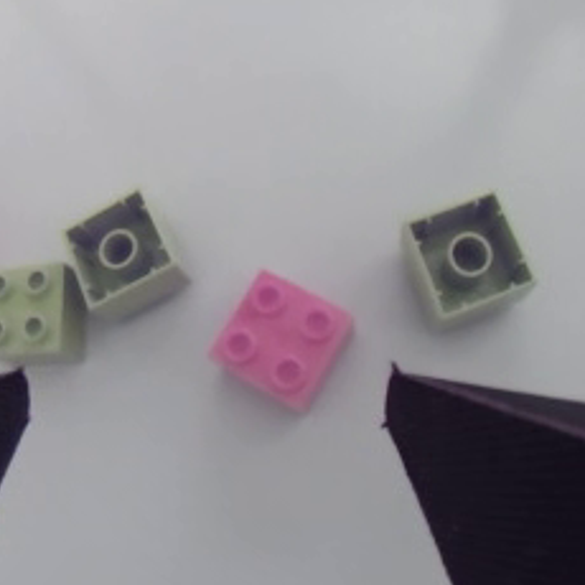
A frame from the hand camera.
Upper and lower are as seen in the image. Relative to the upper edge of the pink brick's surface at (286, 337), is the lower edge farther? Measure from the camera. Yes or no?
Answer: No.
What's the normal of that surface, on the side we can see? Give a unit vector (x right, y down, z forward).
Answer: (-0.09, -0.30, -0.95)
